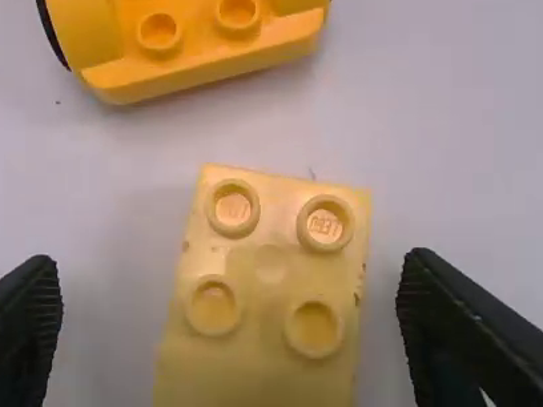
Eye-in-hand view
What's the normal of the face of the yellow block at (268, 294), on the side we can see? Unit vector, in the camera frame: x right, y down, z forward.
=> x=0.01, y=-0.15, z=-0.99
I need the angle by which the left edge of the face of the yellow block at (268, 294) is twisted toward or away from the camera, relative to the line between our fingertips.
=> Away from the camera by 4°
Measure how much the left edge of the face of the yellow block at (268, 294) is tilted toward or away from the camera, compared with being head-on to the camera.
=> 0°
